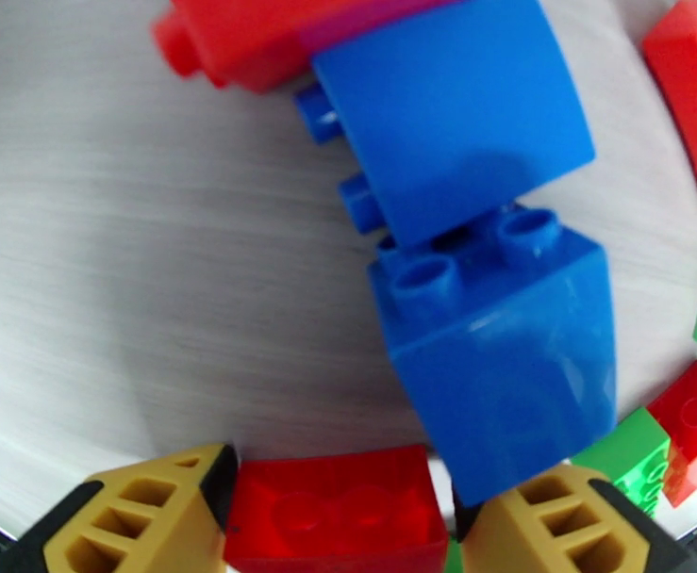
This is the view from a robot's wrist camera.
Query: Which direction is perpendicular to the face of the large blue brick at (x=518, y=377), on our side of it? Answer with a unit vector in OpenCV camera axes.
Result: x=0.09, y=0.34, z=-0.94
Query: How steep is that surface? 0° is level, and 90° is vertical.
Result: 2 deg.
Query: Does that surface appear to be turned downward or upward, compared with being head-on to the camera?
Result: Down.
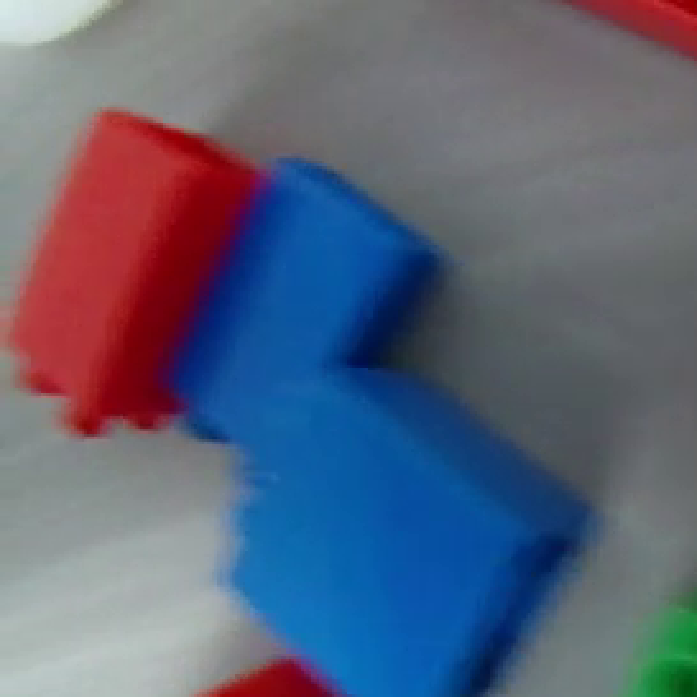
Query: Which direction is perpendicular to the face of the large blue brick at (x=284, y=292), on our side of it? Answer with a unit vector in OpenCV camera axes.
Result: x=-0.49, y=-0.12, z=-0.86
